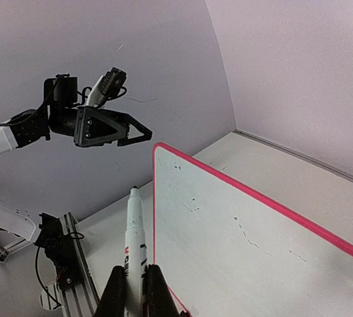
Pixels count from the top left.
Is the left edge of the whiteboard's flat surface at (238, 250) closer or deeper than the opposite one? Deeper
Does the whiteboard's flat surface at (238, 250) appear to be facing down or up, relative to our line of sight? Down
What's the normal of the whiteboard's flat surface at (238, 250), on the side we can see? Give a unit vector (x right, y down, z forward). x=-0.81, y=0.21, z=-0.54
